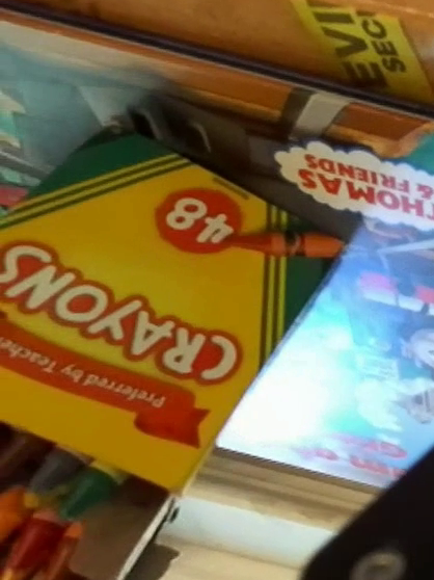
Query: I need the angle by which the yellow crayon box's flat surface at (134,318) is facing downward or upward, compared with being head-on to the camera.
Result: 24 degrees up.
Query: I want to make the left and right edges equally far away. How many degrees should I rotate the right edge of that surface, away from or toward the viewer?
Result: Turn it 4 degrees toward the viewer.
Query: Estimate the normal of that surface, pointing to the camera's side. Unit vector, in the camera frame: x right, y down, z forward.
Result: (0.14, -0.43, -0.89)
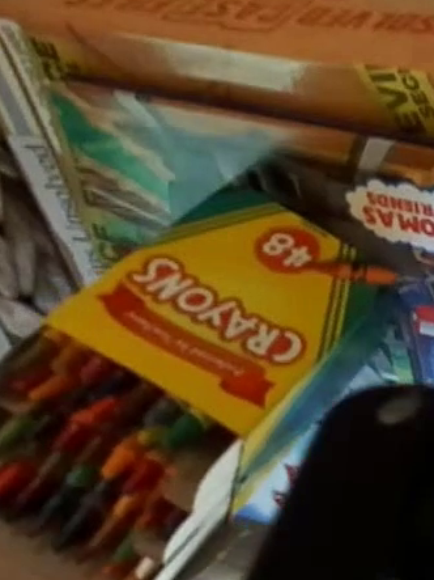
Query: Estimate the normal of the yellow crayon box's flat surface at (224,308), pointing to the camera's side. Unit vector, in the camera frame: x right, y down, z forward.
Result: (0.06, -0.61, -0.79)
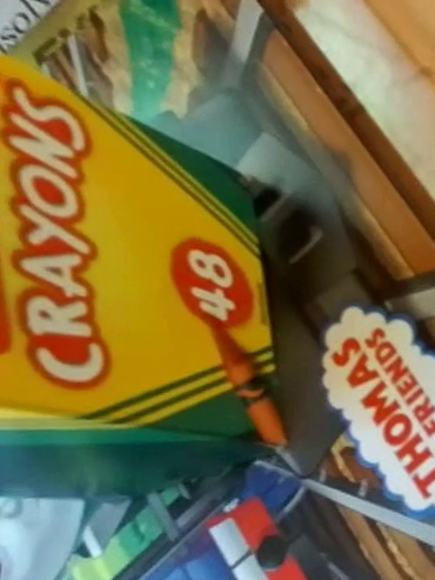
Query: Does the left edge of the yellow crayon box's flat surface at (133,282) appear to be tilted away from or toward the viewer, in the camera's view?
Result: Toward.
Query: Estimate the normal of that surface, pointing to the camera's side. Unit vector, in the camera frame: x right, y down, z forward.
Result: (0.70, -0.32, -0.63)
